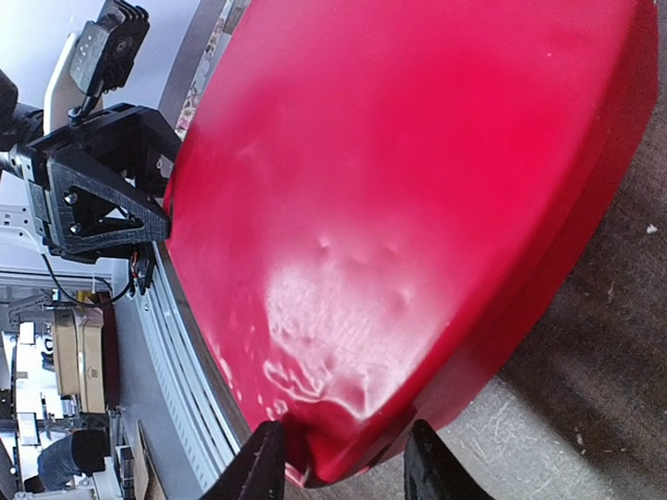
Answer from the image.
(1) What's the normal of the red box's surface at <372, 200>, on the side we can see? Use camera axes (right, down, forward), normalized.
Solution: [-0.70, -0.11, -0.71]
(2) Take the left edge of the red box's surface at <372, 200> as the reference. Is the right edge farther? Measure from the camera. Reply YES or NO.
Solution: NO
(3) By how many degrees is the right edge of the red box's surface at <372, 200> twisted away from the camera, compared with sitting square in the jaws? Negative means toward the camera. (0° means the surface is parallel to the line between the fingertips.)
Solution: -43
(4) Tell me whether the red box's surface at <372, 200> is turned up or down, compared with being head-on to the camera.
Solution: Up
